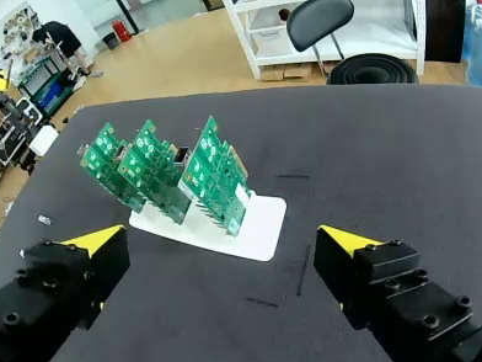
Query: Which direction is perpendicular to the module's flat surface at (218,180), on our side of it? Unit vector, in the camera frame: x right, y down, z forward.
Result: (0.90, 0.07, -0.44)
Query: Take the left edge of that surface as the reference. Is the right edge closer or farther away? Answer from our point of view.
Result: farther away
